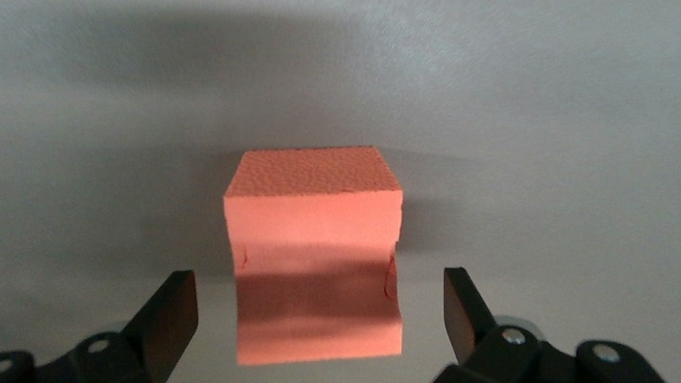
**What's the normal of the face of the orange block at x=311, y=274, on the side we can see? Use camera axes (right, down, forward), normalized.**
[0.06, 0.33, -0.94]

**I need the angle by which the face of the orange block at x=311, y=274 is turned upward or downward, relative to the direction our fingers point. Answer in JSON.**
{"direction": "down", "degrees": 4}

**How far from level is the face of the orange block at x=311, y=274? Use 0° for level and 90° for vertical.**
2 degrees

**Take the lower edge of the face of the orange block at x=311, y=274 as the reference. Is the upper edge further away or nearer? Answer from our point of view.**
nearer

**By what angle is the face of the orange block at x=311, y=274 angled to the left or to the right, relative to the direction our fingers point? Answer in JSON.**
{"direction": "right", "degrees": 4}

